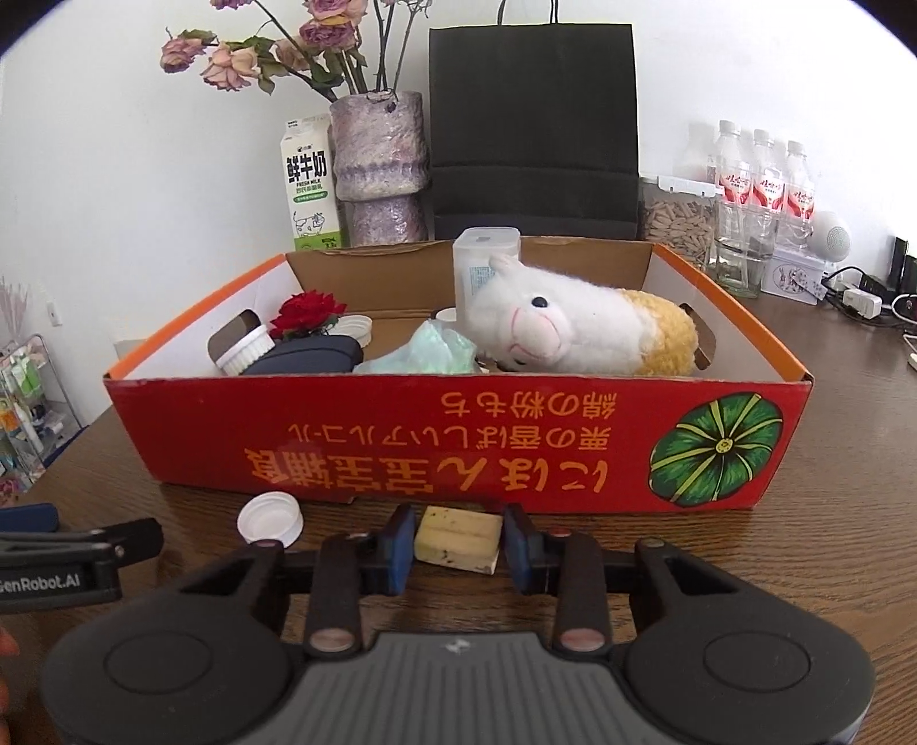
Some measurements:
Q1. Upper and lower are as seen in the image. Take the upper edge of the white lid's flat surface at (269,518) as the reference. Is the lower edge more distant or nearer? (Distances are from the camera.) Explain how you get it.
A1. Normal (right, down, forward): (-0.03, -0.85, -0.53)
Result: nearer

